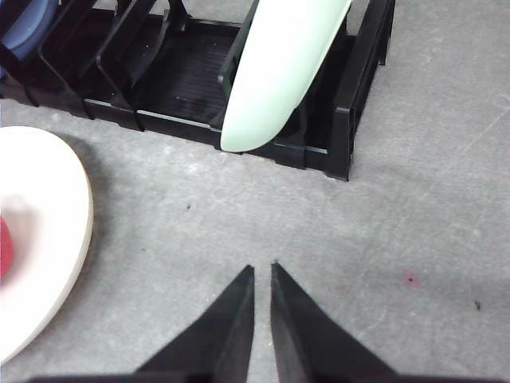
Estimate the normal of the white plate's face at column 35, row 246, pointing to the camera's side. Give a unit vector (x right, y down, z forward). [-0.21, -0.42, -0.88]
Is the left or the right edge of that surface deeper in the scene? Left
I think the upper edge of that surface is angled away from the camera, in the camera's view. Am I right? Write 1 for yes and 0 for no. 1
